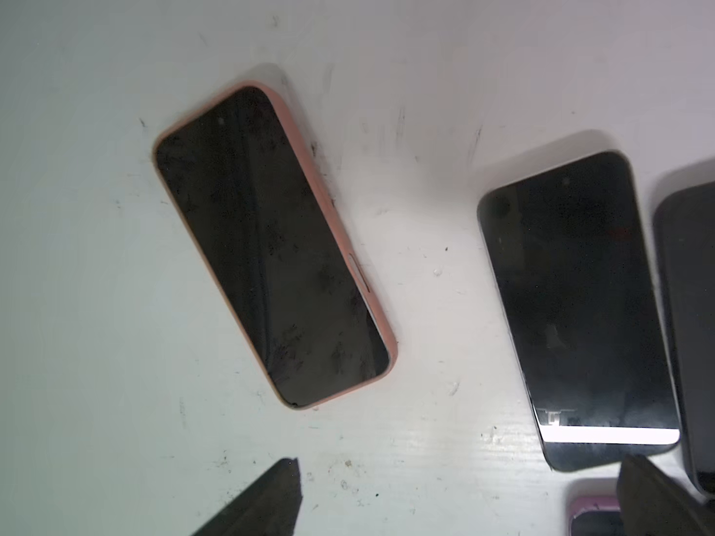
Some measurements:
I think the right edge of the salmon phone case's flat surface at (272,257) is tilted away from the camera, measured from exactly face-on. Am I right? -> No.
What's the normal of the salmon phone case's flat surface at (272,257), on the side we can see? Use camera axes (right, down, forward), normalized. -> [-0.39, 0.16, -0.91]
